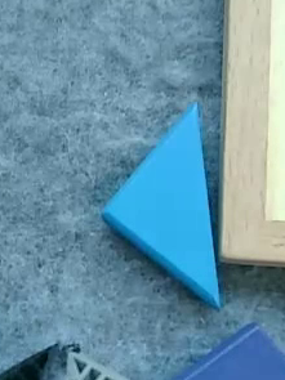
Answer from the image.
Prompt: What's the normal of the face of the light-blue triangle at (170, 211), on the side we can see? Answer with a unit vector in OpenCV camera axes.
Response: x=-0.01, y=-0.27, z=-0.96

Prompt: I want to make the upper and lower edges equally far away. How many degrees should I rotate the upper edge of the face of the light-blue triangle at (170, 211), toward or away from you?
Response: turn it toward me by 14 degrees

